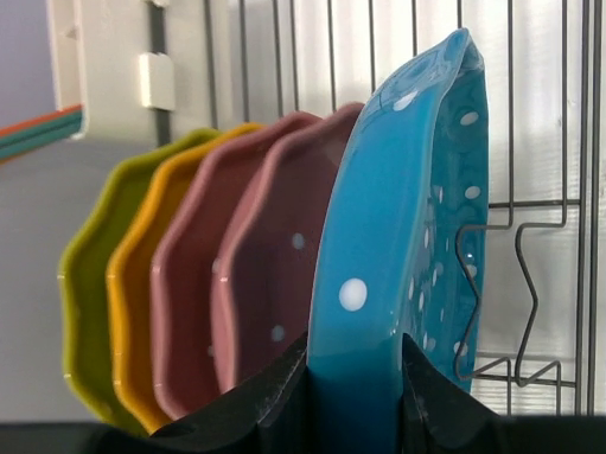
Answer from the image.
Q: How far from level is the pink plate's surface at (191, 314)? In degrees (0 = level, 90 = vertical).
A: 61 degrees
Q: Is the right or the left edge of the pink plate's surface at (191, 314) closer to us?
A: Left
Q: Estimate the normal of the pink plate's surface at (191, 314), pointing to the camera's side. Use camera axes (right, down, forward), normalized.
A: (0.49, -0.08, -0.87)
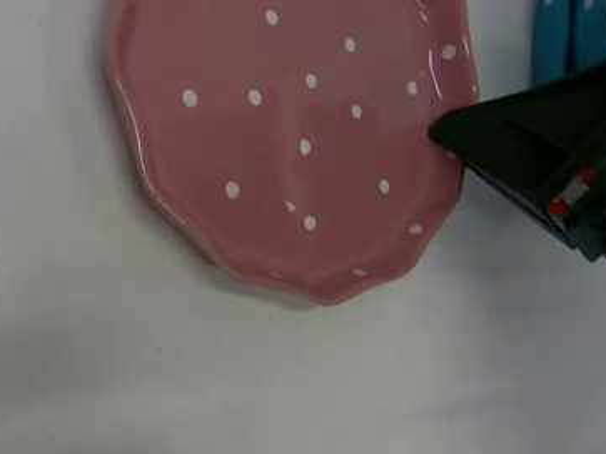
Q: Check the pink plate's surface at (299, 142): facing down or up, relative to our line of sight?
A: Up
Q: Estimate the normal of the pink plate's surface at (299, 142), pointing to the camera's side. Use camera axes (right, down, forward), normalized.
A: (0.56, -0.13, -0.82)
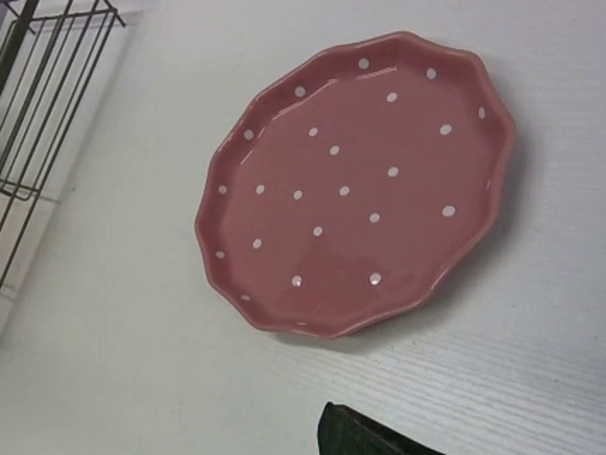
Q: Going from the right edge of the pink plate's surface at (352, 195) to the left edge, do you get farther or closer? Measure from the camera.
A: Farther
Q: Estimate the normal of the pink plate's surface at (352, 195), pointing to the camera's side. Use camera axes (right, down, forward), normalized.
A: (-0.45, -0.38, -0.81)
